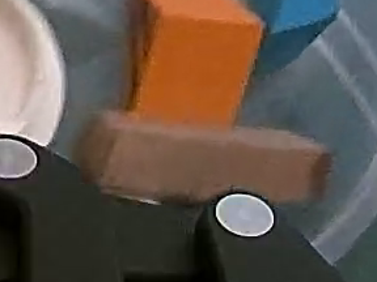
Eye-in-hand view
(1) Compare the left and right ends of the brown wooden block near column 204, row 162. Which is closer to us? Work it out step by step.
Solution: Ends: left column 78, row 149; right column 330, row 170
Axis, right to left (right, down, forward): [-0.91, -0.13, -0.39]
Result: Left.
